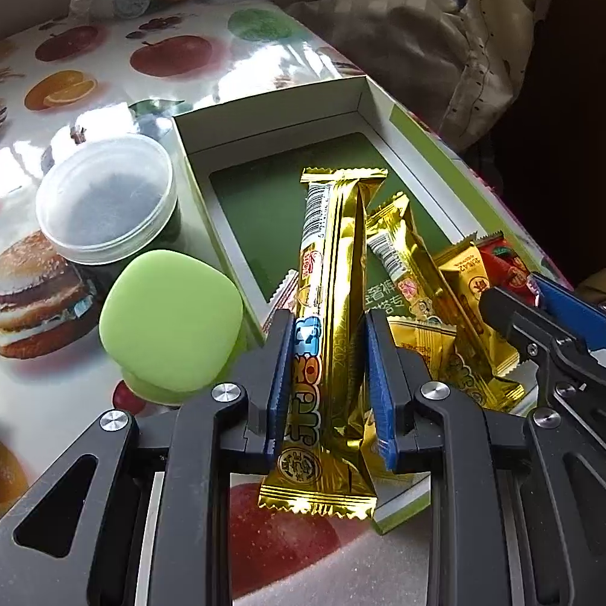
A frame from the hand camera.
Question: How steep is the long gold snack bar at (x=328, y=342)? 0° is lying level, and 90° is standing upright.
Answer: 7 degrees

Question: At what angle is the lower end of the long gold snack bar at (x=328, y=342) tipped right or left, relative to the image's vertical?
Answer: Left by 4 degrees

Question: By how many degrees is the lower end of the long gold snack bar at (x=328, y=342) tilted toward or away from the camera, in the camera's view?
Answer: Toward by 14 degrees

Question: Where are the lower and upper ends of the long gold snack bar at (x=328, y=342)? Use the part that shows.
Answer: (x=315, y=515) and (x=339, y=166)

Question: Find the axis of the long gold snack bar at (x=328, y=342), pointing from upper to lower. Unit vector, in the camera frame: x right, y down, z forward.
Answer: [-0.09, 0.95, -0.29]

